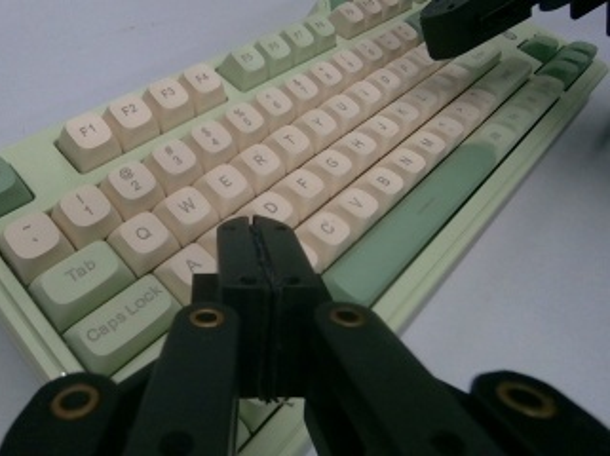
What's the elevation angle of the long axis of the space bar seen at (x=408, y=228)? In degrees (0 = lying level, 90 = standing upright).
0°
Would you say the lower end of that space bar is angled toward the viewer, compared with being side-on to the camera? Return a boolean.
true
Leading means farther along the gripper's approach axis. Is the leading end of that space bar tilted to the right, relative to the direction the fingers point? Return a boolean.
true
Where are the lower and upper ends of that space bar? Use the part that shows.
(x=336, y=300) and (x=490, y=145)
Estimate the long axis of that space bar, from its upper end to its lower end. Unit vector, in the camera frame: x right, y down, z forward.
(-0.61, 0.51, -0.61)
